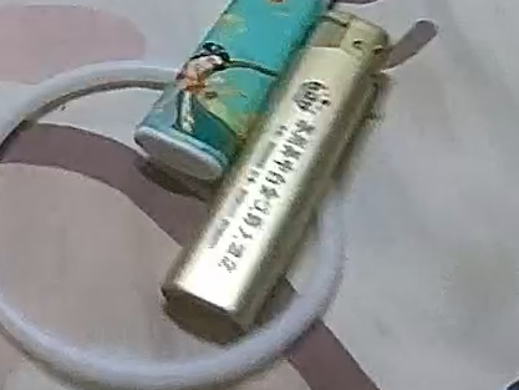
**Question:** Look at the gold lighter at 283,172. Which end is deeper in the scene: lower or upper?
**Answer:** Upper.

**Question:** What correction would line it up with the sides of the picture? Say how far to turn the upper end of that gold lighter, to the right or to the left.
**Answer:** Turn it left by 29°.

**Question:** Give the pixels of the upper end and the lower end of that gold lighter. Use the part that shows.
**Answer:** 364,18 and 198,325

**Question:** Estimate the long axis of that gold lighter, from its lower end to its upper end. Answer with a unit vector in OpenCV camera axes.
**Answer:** [0.42, -0.75, 0.50]

